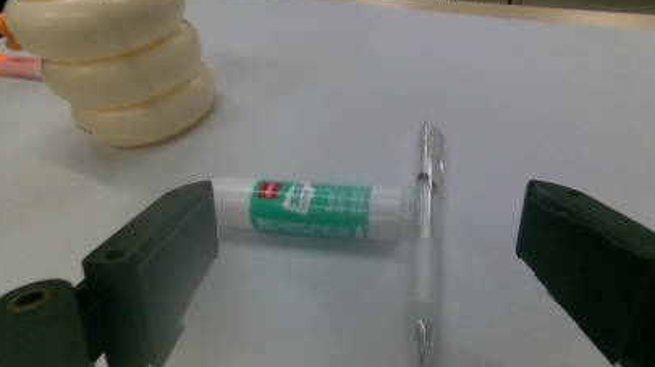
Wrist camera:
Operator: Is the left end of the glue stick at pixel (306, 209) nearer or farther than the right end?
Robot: Farther.
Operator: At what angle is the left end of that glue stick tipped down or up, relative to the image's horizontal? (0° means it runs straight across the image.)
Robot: 3° up.
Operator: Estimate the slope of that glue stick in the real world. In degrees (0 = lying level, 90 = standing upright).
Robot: 1°.
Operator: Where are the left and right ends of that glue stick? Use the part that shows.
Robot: (208, 203) and (400, 215)
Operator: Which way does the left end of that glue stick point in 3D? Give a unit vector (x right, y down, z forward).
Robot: [-0.97, -0.04, 0.23]
